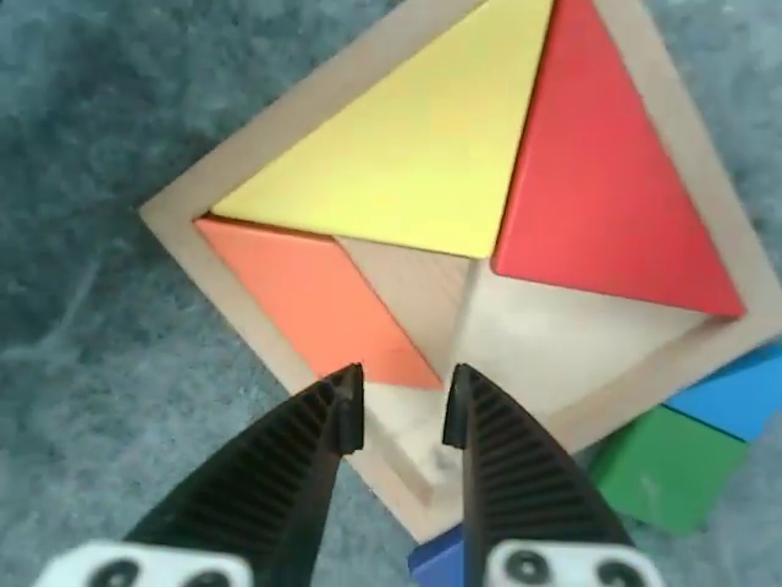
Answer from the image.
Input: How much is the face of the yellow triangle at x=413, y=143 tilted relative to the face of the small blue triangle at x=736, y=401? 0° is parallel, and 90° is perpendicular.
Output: 2 degrees
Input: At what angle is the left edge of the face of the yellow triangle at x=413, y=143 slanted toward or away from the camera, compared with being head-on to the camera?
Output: 3 degrees toward
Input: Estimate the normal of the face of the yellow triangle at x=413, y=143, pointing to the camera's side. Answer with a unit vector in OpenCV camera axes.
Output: (0.01, 0.28, -0.96)
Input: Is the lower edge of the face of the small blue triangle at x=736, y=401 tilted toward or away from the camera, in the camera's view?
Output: away
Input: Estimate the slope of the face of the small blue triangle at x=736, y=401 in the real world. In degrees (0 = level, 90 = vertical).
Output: 1 degree
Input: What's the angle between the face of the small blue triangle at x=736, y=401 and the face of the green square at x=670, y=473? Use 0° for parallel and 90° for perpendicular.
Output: 3 degrees
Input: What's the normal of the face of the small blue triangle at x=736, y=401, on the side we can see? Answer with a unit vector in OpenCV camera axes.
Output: (0.03, 0.30, -0.95)
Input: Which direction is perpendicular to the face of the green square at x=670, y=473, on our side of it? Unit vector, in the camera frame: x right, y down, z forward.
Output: (0.07, 0.28, -0.96)
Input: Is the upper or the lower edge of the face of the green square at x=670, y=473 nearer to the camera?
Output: upper
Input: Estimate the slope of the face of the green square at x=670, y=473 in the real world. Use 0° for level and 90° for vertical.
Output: 2 degrees
